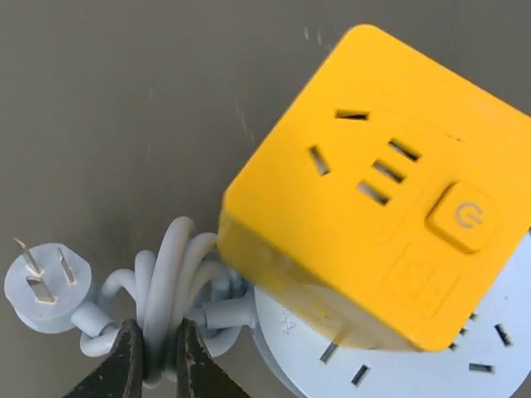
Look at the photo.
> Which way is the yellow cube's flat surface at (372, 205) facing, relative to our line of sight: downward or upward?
up
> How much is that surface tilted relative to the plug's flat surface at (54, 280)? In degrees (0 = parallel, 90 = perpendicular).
7°
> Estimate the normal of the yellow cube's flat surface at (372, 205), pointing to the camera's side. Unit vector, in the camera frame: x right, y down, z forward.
x=0.04, y=-0.25, z=-0.97
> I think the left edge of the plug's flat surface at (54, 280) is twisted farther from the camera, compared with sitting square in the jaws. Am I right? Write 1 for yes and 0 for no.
1
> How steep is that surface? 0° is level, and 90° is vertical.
14°
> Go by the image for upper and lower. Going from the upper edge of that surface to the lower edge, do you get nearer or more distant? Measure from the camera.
nearer
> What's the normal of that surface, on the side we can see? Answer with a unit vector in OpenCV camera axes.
x=0.06, y=-0.37, z=-0.93
